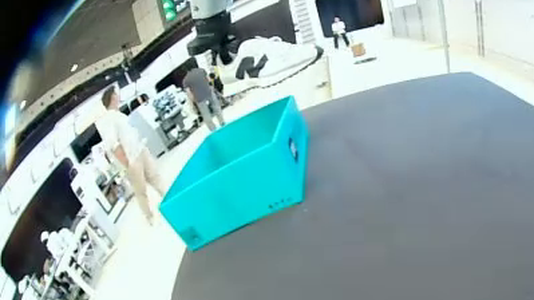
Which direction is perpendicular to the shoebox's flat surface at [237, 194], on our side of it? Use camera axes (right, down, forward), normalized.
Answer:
(-0.11, 0.44, -0.89)
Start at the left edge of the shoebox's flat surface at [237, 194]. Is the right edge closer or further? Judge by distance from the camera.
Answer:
Closer.
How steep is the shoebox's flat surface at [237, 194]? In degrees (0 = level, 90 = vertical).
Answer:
88 deg.
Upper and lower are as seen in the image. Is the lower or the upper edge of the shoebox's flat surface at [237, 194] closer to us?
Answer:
Upper.
